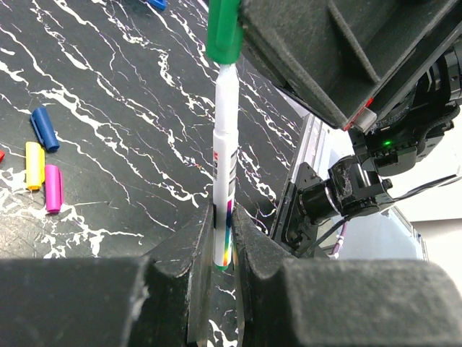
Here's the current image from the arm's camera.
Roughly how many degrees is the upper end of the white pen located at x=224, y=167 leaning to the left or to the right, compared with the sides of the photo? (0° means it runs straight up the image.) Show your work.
Ends: upper x=228, y=63; lower x=221, y=269
Result: 2° to the right

